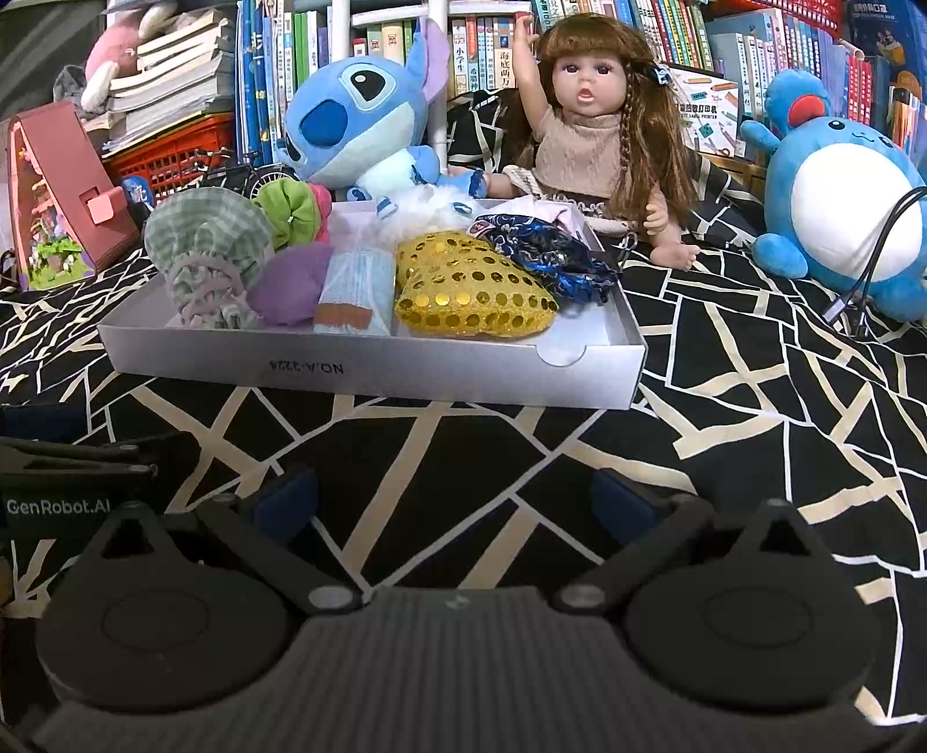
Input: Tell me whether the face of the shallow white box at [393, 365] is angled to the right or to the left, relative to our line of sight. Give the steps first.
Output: Normal (right, down, forward): [-0.09, 0.63, -0.77]
Result: Left.
